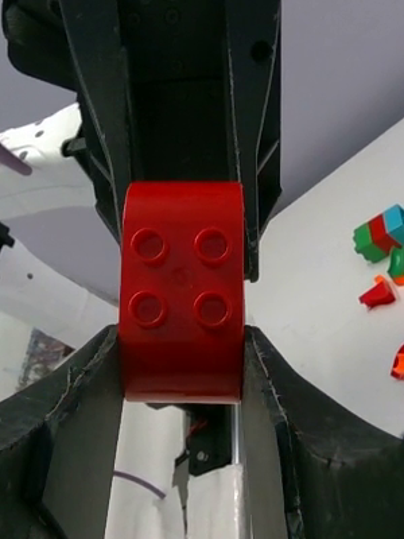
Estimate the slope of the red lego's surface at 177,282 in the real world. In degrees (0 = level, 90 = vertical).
59°

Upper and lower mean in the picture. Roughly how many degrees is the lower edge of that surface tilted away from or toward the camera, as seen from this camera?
8° toward the camera

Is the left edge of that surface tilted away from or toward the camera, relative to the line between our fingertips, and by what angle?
2° toward the camera

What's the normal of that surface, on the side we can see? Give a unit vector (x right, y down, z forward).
x=0.02, y=-0.16, z=-0.99

